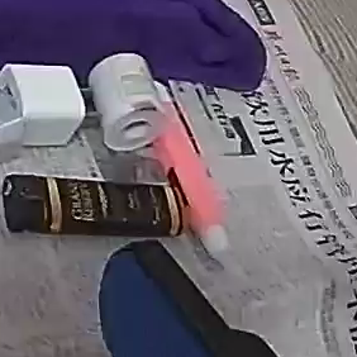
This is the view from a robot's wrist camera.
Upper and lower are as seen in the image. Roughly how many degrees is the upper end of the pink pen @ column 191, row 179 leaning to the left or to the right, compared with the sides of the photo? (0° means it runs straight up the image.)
Left by 24 degrees

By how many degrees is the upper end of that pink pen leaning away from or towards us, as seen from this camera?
Away by 21 degrees

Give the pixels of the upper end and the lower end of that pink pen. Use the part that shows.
column 157, row 105 and column 223, row 253

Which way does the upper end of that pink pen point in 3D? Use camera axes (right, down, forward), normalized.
(-0.40, -0.84, 0.36)

